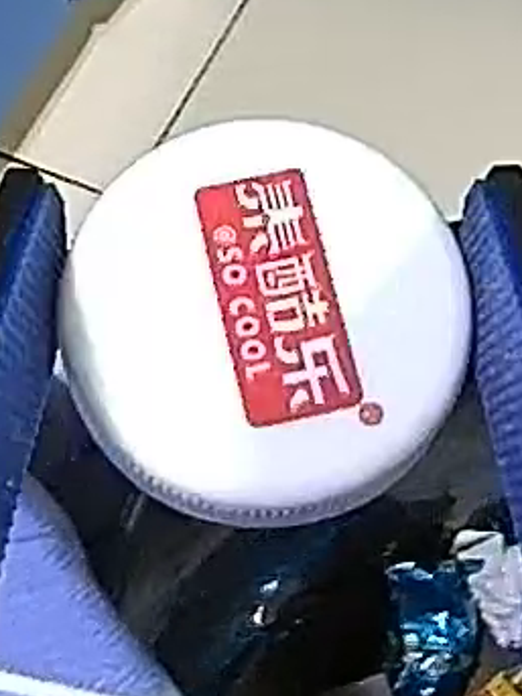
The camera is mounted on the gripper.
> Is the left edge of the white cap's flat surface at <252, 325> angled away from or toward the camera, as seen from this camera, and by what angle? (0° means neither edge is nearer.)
2° toward
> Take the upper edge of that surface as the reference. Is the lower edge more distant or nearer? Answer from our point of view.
nearer
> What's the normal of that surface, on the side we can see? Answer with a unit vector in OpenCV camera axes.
(0.03, -0.21, -0.98)
